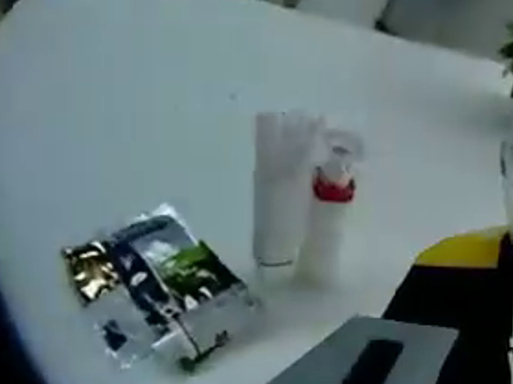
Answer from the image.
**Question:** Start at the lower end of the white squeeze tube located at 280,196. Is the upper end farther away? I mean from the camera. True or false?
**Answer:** False.

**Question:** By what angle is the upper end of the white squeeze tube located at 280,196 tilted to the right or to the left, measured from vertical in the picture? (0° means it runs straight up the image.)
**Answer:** 6° to the right.

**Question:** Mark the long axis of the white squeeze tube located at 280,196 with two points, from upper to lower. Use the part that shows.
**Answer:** 293,109 and 275,284

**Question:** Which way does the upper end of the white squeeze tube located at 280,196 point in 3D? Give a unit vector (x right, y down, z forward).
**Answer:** x=0.10, y=-0.78, z=-0.62

